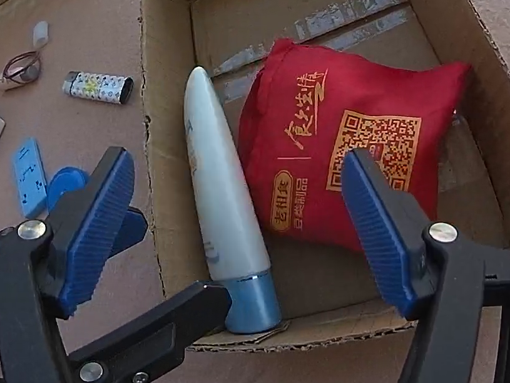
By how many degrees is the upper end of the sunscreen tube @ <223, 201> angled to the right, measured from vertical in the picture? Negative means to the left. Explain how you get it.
Ends: upper <192, 68>; lower <258, 332>
Result: -14

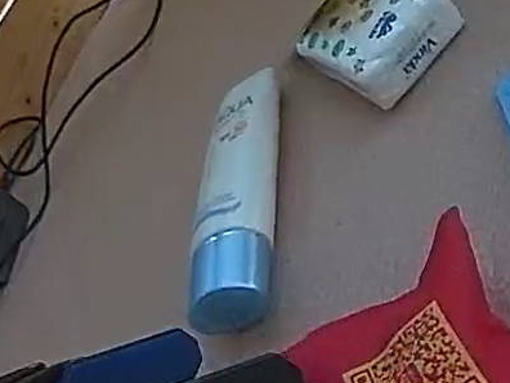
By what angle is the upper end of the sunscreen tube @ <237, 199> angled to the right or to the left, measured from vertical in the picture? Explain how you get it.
Ends: upper <251, 64>; lower <233, 336>
Result: 4° right

